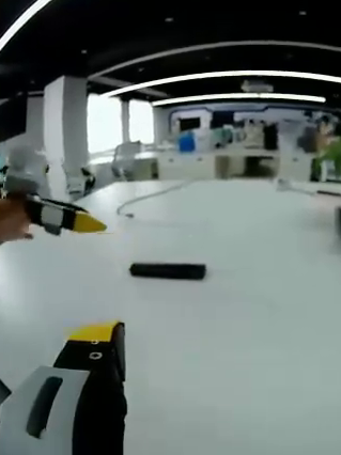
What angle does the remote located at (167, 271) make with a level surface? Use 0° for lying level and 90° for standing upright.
0°
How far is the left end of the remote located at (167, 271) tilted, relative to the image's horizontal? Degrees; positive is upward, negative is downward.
3
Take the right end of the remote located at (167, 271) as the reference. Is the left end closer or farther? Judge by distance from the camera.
farther
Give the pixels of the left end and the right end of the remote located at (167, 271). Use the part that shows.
(129, 268) and (205, 272)
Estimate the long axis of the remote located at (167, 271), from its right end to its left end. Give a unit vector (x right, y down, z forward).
[-0.94, 0.00, 0.33]
